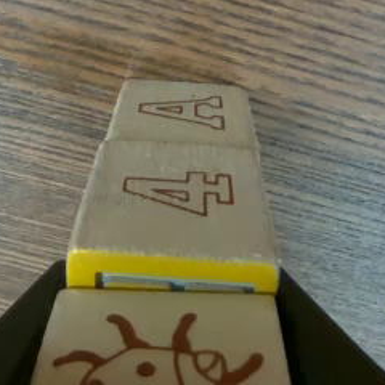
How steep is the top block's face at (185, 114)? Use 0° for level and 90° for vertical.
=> 90°
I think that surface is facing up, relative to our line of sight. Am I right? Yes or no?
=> yes
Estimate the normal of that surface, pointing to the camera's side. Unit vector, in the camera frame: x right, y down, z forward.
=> [0.07, -0.81, -0.58]
